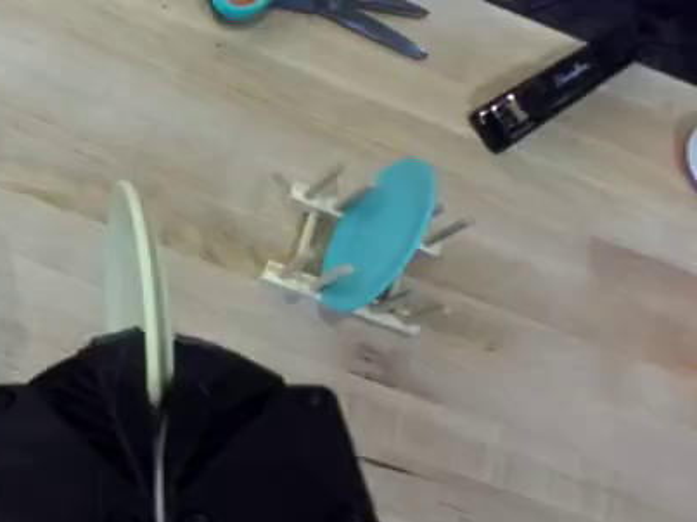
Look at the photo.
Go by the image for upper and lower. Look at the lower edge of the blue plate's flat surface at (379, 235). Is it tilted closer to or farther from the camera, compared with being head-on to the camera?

closer

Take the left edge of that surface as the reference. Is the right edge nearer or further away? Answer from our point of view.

nearer

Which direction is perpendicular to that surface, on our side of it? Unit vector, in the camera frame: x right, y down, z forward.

[-0.79, -0.44, -0.43]

